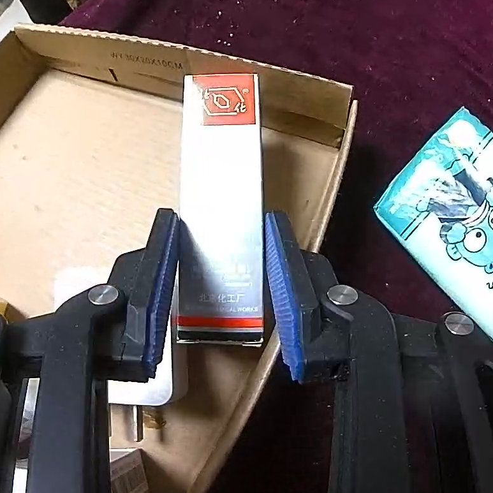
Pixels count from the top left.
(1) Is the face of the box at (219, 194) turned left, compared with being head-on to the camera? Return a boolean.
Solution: True
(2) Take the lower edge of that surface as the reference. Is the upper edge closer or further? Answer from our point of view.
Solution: Further
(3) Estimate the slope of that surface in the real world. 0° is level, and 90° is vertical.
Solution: 10 degrees
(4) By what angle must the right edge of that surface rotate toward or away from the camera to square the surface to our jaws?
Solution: Turn it 10 degrees away from the camera
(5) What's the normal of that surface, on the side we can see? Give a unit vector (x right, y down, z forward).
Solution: x=-0.10, y=-0.13, z=-0.99
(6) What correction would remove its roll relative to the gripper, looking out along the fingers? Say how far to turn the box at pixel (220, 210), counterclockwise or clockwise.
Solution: 0 degrees
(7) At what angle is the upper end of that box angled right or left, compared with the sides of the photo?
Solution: 0 degrees
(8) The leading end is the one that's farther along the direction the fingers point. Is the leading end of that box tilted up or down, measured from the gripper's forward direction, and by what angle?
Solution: 51 degrees up
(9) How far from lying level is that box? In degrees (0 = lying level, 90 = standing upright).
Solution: 9 degrees
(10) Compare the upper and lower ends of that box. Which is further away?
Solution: The upper end
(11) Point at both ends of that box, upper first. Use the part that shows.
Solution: (221, 74) and (219, 345)
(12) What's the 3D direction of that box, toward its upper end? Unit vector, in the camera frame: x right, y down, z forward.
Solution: x=-0.01, y=-0.99, z=0.13
